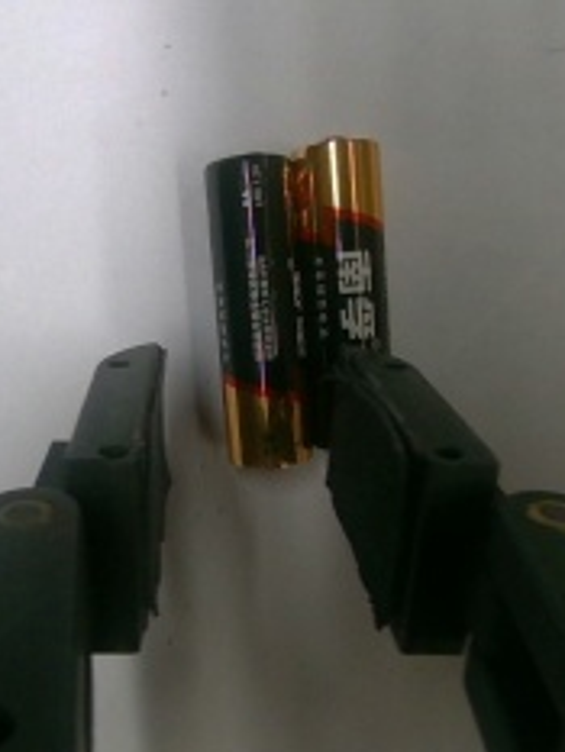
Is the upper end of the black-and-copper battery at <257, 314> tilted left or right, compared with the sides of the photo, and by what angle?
Left by 4°
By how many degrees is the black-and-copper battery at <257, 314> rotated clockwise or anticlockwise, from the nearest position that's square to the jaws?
Anticlockwise by 5°
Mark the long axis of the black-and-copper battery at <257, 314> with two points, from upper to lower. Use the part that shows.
<247, 155> and <266, 467>
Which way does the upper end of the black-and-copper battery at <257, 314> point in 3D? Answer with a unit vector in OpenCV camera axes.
x=-0.06, y=-0.99, z=-0.11
